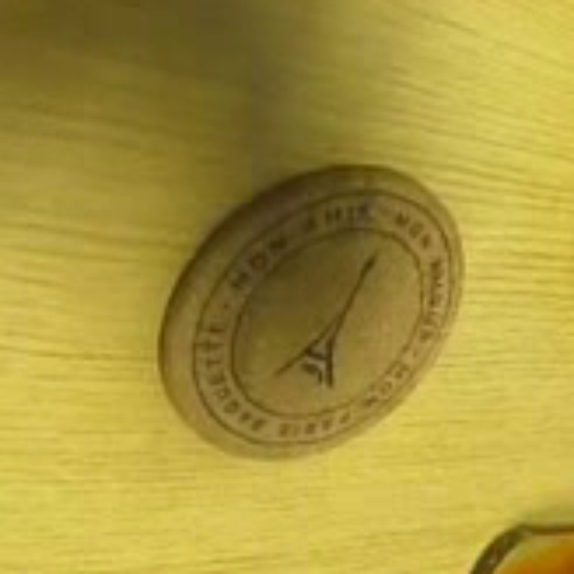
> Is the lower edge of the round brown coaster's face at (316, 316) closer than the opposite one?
No.
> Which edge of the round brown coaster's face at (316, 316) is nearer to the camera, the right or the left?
The left edge.
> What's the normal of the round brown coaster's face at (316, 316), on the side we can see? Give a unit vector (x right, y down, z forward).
x=0.53, y=0.47, z=-0.71
